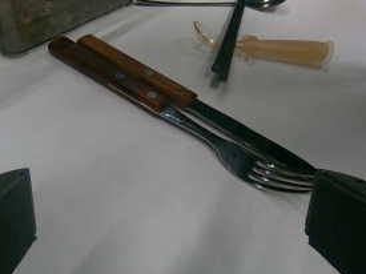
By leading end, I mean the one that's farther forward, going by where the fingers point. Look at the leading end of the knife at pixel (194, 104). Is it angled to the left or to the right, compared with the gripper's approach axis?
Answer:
Left.
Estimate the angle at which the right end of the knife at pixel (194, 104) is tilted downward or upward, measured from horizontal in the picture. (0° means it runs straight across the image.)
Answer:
31 degrees down.
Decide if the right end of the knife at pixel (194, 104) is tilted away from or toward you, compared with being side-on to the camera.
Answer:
Toward.
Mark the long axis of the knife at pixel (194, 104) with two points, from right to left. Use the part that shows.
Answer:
(311, 175) and (80, 36)
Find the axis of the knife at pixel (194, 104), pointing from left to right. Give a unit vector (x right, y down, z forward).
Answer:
x=0.83, y=0.54, z=-0.17
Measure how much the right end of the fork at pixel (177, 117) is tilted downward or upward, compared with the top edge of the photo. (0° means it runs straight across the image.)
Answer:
32 degrees down.
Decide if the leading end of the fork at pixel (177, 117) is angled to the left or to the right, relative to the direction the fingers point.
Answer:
Left.
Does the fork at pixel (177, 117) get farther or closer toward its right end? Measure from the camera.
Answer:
Closer.
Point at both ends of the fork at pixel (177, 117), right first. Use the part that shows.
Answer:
(304, 199) and (51, 38)
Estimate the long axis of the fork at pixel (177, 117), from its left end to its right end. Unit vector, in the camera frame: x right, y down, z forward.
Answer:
x=0.82, y=0.54, z=-0.19
